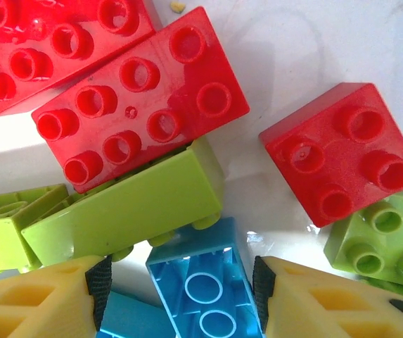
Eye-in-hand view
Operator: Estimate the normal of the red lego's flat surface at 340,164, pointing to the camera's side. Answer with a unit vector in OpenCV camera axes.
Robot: [-0.13, 0.29, -0.95]
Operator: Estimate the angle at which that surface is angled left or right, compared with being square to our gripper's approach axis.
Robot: left by 12°
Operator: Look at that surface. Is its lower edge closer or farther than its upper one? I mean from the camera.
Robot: farther
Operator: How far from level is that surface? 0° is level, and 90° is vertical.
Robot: 3°
